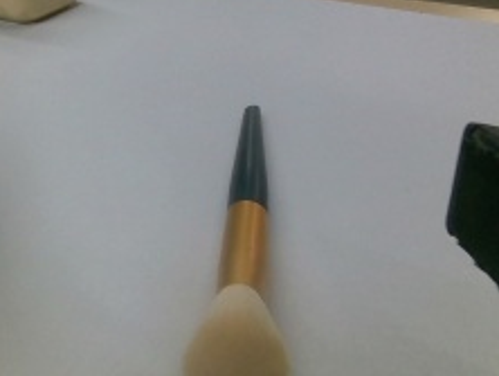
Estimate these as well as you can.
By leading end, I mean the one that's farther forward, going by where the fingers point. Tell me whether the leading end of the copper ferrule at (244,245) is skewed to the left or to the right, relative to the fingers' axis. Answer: right
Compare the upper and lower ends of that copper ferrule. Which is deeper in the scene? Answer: upper
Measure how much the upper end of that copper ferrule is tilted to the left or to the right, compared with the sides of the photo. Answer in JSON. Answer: {"direction": "right", "degrees": 5}
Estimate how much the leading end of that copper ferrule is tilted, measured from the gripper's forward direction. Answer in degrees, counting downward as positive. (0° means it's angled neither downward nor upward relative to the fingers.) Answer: -12
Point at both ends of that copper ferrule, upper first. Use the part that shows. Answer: (248,200) and (240,292)
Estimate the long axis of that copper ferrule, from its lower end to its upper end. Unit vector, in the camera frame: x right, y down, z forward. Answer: x=0.06, y=-0.62, z=0.78
